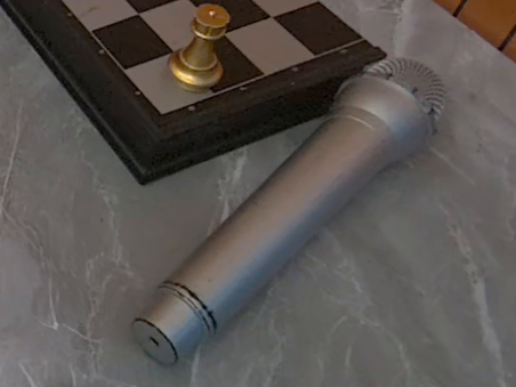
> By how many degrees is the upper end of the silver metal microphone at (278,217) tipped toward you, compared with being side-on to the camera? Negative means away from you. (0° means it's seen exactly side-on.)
-39
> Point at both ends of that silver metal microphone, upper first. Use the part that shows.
(426,65) and (147,352)
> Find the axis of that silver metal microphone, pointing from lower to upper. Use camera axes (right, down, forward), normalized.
x=0.54, y=-0.58, z=0.61
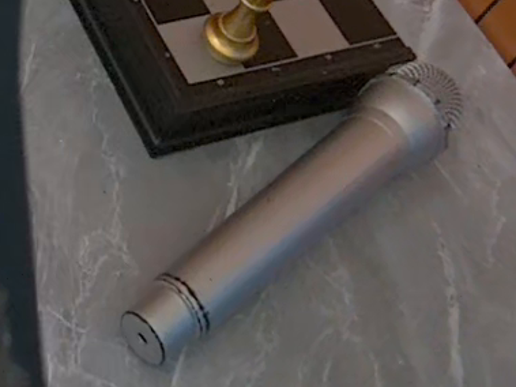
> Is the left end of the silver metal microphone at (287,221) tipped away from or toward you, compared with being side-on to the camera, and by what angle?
40 deg toward me
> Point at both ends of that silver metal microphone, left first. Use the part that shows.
(134,354) and (450,78)
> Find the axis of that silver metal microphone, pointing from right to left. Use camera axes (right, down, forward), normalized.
x=-0.61, y=0.50, z=-0.62
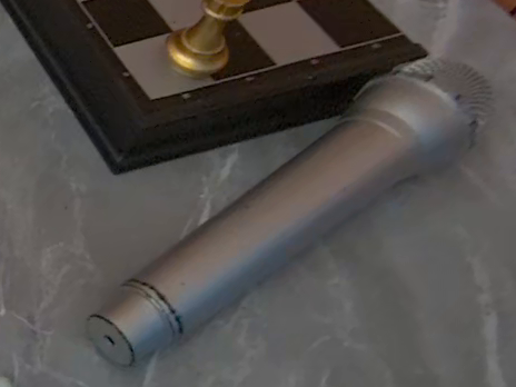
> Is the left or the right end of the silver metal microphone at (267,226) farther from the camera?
The right end
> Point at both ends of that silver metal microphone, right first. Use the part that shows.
(475,70) and (100,350)
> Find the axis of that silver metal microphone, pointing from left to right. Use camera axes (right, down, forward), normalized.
x=0.58, y=-0.50, z=0.64
